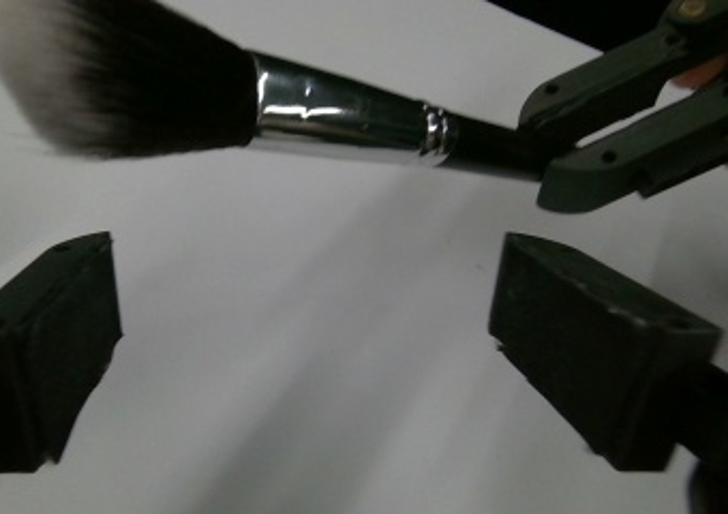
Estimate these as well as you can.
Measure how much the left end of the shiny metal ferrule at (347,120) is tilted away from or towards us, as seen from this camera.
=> 44 deg towards
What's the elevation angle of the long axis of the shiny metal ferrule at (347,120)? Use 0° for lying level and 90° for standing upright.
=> 19 deg
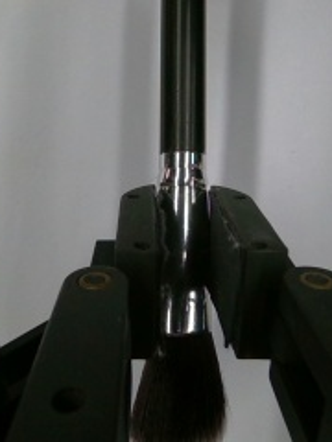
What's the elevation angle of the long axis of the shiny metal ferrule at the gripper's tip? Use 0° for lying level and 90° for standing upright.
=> 3 deg
